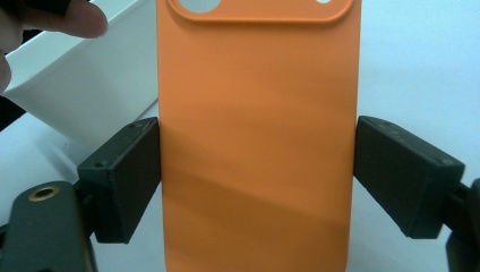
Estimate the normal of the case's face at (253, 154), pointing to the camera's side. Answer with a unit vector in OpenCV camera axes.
(-0.03, 0.03, -1.00)
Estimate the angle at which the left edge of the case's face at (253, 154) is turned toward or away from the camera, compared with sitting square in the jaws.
2° away from the camera.
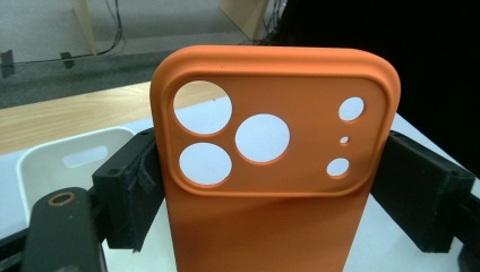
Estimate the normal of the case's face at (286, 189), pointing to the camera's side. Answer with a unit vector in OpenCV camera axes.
(0.01, 0.41, -0.91)
